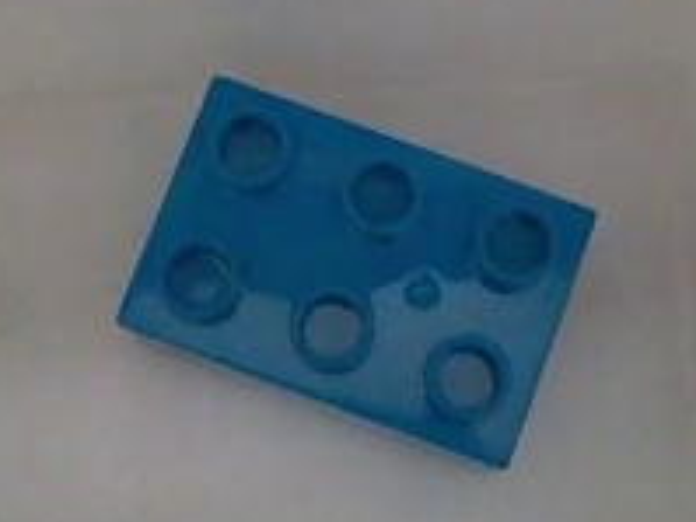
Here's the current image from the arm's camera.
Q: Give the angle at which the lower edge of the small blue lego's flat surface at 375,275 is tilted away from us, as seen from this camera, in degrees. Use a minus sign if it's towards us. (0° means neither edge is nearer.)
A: -6
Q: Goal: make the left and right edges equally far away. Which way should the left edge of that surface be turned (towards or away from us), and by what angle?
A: 0°
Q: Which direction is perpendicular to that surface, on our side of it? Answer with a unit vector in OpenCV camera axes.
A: x=-0.01, y=-0.11, z=-0.99
